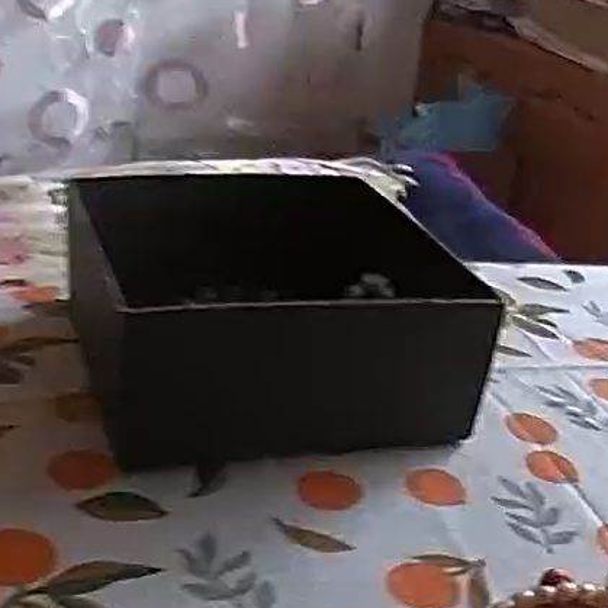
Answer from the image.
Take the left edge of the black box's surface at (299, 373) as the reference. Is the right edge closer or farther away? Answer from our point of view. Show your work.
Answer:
Normal (right, down, forward): (0.33, 0.45, -0.83)
Result: farther away
